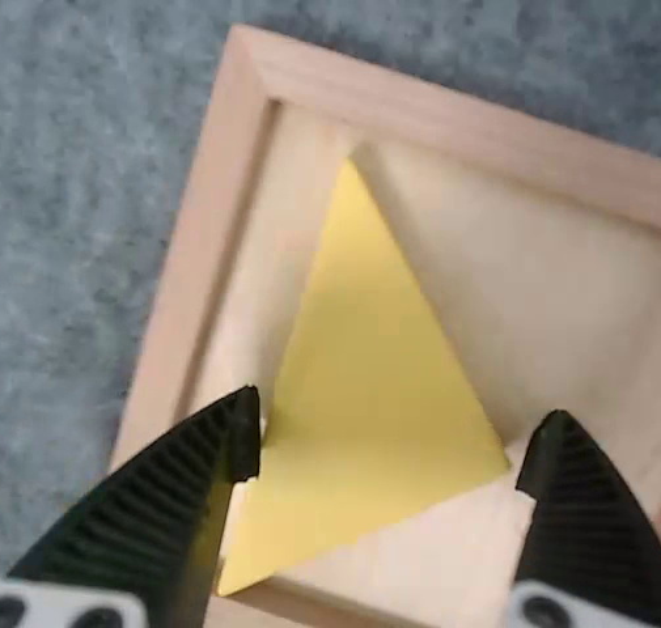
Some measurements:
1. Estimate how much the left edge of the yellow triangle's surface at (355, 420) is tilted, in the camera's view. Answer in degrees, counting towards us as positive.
-10
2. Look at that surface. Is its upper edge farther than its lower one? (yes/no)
No
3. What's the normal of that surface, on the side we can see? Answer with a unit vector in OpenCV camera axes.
x=-0.20, y=0.18, z=-0.96
